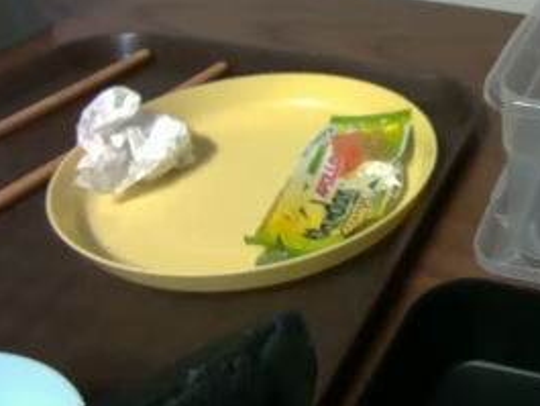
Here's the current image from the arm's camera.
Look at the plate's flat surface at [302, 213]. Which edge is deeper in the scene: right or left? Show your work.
Normal (right, down, forward): x=-0.24, y=-0.75, z=-0.61
Result: Left
